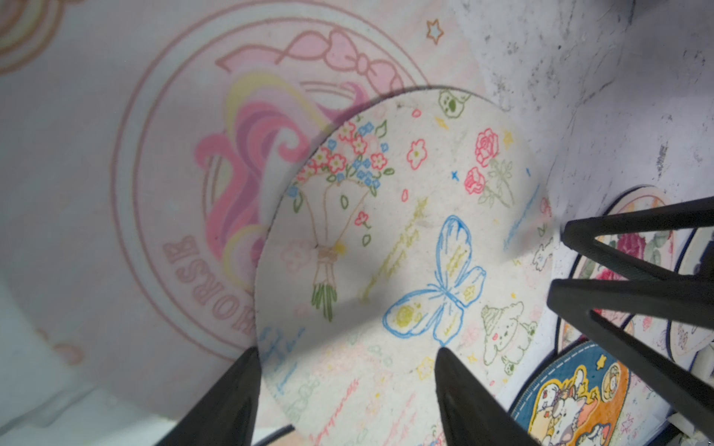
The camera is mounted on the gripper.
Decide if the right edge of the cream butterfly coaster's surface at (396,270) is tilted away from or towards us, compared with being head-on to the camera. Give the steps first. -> Normal (right, down, forward): (0.41, 0.19, -0.89)
Result: Away from us.
